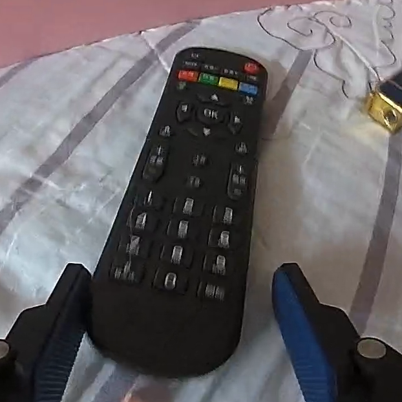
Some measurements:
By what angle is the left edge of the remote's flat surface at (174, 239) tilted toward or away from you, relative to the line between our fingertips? 4° toward
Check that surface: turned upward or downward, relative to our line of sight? up
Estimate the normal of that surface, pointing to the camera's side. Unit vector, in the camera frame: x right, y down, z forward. (0.13, -0.53, -0.84)
